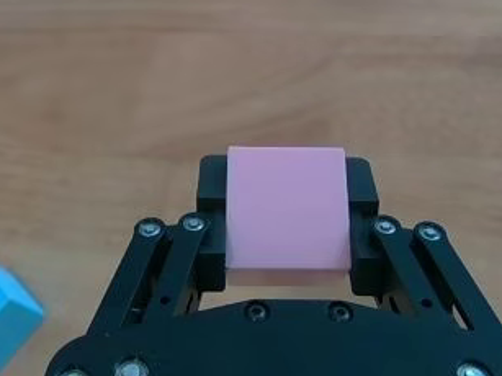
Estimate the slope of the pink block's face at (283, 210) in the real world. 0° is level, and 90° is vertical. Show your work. Normal (right, down, forward): [-0.02, -0.40, -0.92]
Up: [-0.25, -0.38, -0.89]
Result: 14 deg
